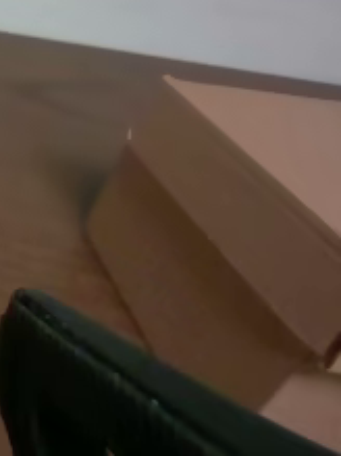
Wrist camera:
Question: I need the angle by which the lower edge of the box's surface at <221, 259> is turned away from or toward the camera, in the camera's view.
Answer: 4° toward

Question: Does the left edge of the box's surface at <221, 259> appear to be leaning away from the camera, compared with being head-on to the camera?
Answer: yes

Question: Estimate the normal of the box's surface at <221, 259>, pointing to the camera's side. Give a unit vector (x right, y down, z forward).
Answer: [-0.84, -0.05, -0.55]

